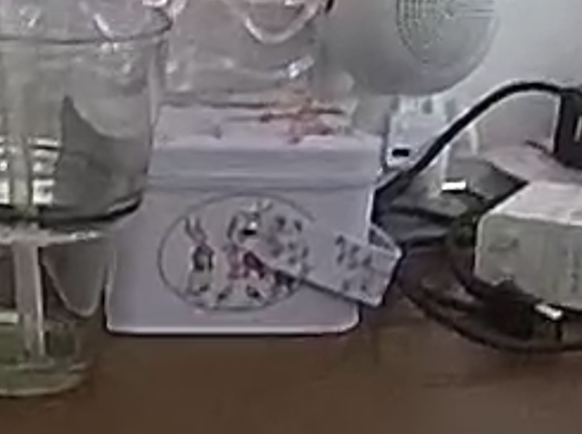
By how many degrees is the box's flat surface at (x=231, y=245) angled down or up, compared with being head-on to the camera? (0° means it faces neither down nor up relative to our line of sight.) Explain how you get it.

Normal (right, down, forward): x=0.37, y=0.19, z=-0.91
Result: 12° down.

